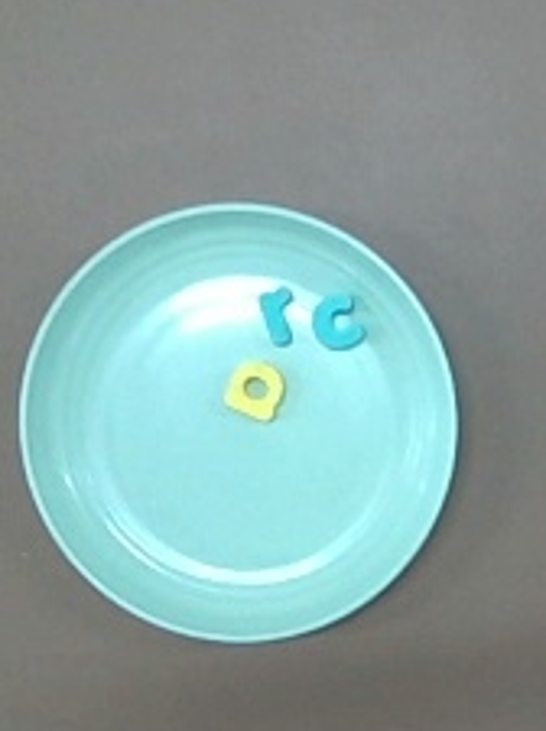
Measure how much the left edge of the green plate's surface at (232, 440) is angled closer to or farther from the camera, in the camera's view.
9° farther.
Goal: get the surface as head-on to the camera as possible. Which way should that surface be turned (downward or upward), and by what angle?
Turn it 4° up.
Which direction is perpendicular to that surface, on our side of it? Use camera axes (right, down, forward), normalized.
[-0.12, 0.02, -0.99]
